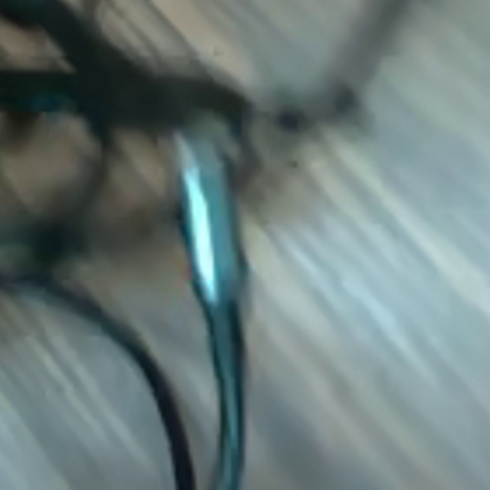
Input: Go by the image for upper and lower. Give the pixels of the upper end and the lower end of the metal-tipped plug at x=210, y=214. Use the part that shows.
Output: x=198, y=124 and x=222, y=307
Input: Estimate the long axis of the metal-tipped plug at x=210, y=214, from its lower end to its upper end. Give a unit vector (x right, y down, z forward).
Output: [-0.12, -0.99, 0.08]
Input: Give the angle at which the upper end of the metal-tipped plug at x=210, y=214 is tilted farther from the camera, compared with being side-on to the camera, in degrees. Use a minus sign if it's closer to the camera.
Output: 6
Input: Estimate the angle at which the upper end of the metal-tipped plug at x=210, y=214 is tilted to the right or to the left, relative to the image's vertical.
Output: left by 7°
